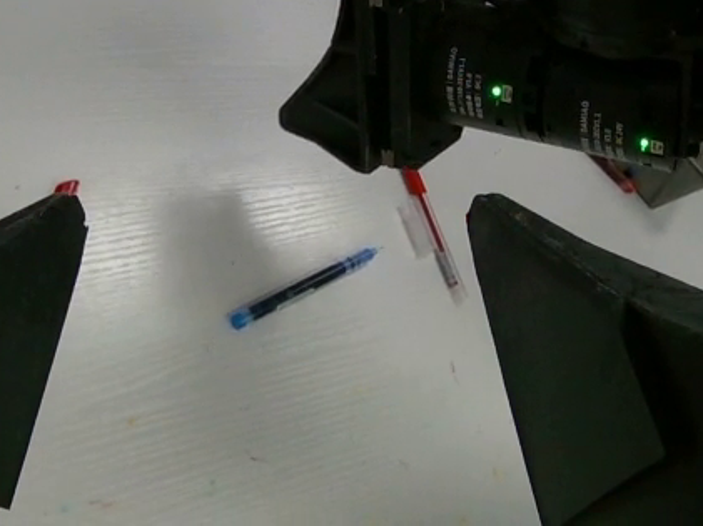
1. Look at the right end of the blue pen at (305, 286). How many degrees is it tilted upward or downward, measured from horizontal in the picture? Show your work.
Ends: right (379, 251); left (230, 323)
Result: Upward by 26 degrees.
